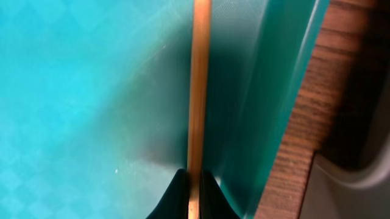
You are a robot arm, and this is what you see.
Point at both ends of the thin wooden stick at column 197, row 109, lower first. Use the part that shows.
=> column 192, row 218 and column 202, row 0
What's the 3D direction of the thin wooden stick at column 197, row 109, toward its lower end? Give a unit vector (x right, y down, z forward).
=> [-0.04, 0.99, 0.15]
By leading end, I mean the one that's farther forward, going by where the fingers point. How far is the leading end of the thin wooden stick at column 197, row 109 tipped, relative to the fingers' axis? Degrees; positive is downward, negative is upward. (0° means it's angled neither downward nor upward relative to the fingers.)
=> -74
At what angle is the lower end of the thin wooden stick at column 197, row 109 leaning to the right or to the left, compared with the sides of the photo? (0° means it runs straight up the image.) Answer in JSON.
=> {"direction": "left", "degrees": 3}
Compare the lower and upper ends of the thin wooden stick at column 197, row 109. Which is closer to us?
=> upper
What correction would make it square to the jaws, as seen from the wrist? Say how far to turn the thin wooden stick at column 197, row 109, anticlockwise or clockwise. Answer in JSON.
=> {"turn": "anticlockwise", "degrees": 2}
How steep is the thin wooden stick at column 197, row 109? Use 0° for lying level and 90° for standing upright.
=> 7 degrees
